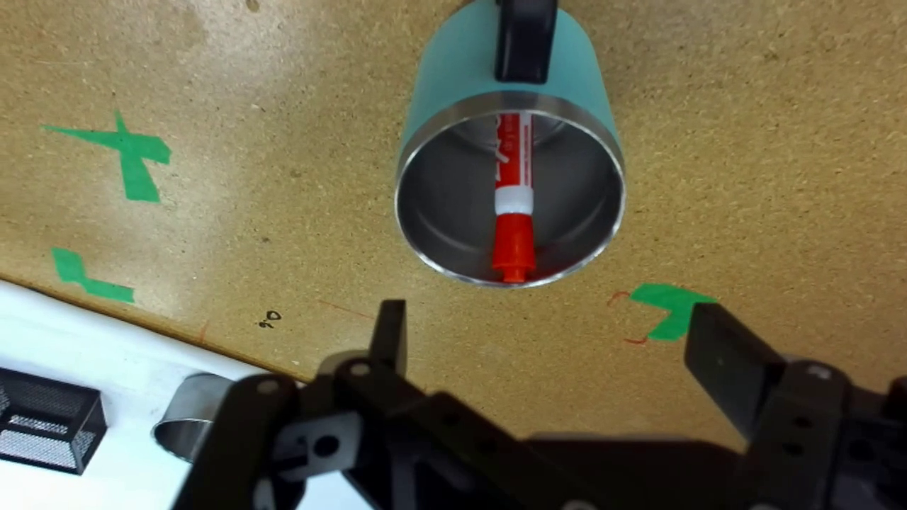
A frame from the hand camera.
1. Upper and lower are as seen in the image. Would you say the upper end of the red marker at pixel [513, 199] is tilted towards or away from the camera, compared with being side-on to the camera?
Away from the camera.
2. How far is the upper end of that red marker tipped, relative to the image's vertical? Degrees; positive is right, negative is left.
2
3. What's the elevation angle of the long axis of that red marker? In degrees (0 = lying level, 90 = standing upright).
51°.
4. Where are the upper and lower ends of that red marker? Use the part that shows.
[516, 113] and [510, 282]
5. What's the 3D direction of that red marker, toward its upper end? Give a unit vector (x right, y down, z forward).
[0.05, -0.99, 0.10]
